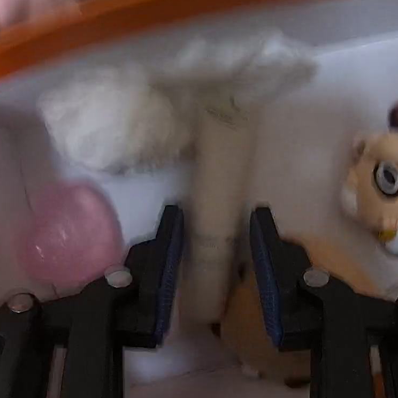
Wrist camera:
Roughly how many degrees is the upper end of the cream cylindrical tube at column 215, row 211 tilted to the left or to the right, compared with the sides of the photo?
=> 8 degrees to the right
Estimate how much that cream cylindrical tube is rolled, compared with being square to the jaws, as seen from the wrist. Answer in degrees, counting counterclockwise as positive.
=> -8
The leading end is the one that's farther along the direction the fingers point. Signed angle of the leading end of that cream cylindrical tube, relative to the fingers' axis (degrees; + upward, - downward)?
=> 66
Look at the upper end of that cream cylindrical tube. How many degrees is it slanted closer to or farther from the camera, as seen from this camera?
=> 6 degrees closer to the camera
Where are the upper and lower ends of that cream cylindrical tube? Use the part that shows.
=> column 229, row 99 and column 199, row 322
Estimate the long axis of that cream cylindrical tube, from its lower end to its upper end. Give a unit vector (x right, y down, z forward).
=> x=0.13, y=-0.99, z=-0.06
